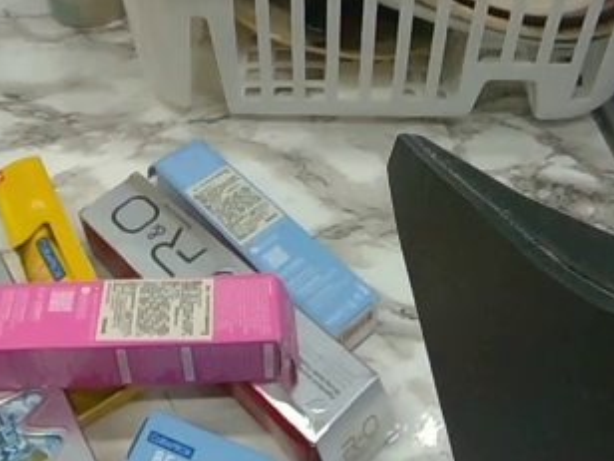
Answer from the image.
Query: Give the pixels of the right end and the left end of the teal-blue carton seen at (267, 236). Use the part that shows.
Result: (373, 330) and (167, 148)
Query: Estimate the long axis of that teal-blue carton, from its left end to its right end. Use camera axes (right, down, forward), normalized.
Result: (0.70, 0.57, -0.43)
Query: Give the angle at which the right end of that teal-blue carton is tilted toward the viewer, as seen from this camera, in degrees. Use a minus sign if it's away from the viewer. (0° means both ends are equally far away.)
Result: 28
